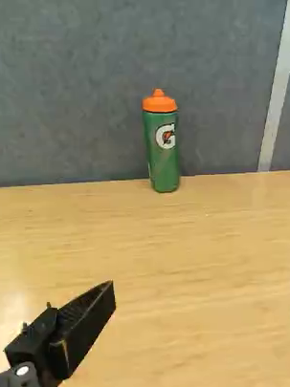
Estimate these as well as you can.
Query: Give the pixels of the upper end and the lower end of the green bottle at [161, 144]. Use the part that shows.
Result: [157, 89] and [164, 192]
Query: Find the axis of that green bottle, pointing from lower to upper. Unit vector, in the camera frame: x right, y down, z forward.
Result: (-0.09, -0.88, -0.47)
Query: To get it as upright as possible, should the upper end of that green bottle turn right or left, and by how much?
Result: Turn it 2 deg left.
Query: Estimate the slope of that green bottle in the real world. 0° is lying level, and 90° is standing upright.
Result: 88 deg.
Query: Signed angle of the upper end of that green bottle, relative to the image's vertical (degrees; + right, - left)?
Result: -4
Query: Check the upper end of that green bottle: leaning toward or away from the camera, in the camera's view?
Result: Toward.
